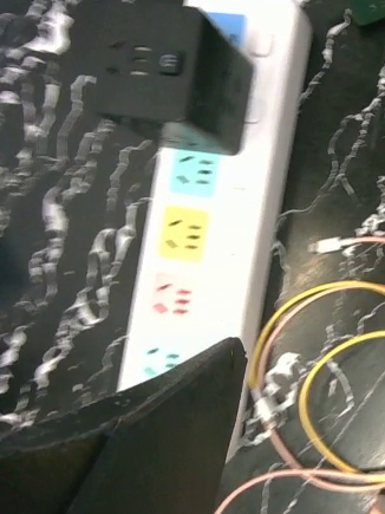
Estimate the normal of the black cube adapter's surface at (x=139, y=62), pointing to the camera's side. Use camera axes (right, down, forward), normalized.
[-0.55, -0.06, -0.83]

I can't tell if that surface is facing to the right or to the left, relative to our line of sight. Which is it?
Left

